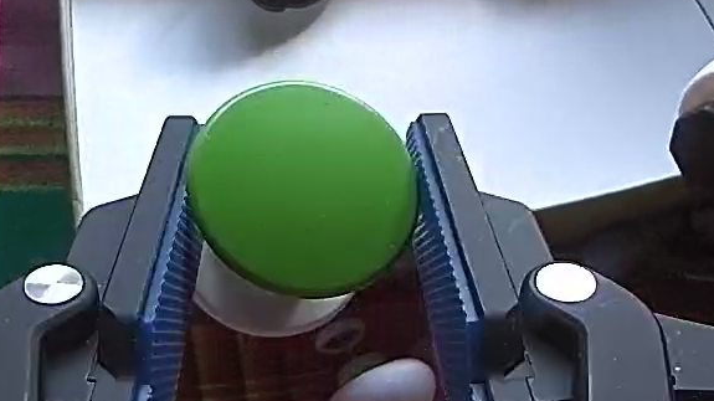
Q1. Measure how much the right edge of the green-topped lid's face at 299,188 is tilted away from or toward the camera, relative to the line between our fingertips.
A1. Away by 7 degrees

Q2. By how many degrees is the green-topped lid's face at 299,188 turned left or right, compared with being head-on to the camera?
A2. Right by 8 degrees

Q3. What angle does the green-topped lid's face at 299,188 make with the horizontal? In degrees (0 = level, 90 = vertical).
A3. 6 degrees

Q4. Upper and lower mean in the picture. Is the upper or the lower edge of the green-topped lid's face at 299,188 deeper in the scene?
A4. Upper

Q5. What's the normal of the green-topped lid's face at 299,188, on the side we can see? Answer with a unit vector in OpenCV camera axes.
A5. x=0.20, y=-0.35, z=-0.92

